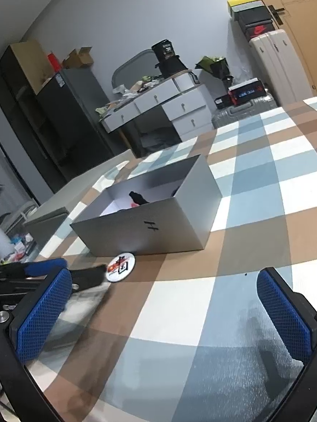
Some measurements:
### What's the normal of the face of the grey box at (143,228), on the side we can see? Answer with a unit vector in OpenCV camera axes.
x=-0.40, y=0.59, z=-0.70

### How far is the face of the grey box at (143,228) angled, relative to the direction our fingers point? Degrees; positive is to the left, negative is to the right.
24

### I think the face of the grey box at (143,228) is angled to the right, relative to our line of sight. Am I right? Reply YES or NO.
NO

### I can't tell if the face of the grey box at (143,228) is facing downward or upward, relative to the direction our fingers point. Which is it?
Downward.

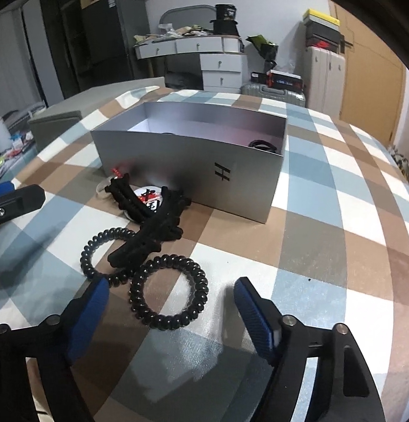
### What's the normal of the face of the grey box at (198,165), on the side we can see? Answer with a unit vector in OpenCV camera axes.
x=-0.41, y=0.64, z=-0.65

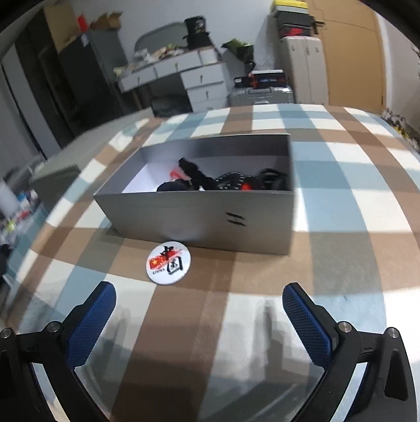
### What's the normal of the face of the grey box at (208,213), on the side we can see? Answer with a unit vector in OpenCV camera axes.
x=-0.27, y=0.68, z=-0.68

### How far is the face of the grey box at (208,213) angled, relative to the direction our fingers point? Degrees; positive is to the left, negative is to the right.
21

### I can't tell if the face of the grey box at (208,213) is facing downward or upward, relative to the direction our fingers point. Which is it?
Downward.

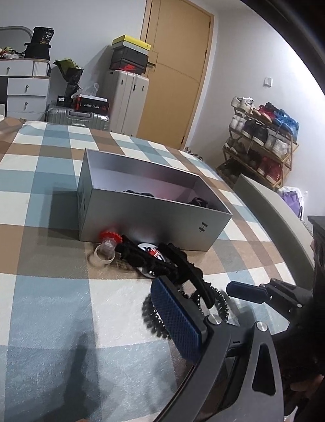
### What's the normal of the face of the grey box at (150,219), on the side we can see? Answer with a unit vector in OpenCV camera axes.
x=0.34, y=0.61, z=-0.72

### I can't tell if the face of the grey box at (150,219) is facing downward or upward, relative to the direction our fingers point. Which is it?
Downward.

